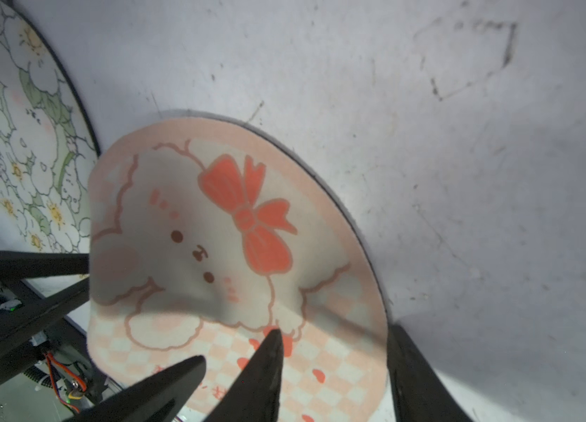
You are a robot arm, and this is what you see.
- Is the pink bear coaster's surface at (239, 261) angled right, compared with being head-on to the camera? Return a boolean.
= false
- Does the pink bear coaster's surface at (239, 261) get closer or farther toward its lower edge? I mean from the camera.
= farther
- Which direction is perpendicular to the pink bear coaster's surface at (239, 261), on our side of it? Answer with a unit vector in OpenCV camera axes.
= (-0.44, 0.28, -0.85)
